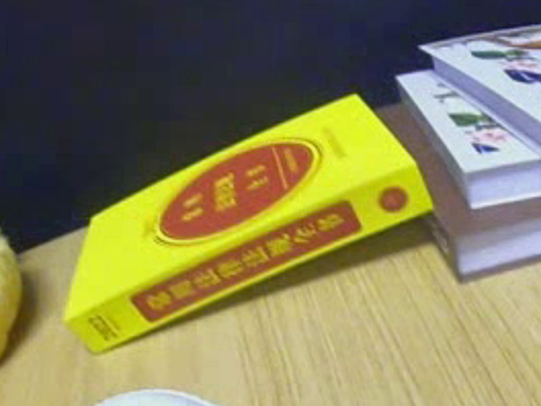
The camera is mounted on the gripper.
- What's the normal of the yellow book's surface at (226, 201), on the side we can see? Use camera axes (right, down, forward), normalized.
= (-0.43, -0.78, -0.45)
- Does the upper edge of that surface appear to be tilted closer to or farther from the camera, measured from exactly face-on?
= Farther.
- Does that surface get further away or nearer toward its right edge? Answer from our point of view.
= Nearer.
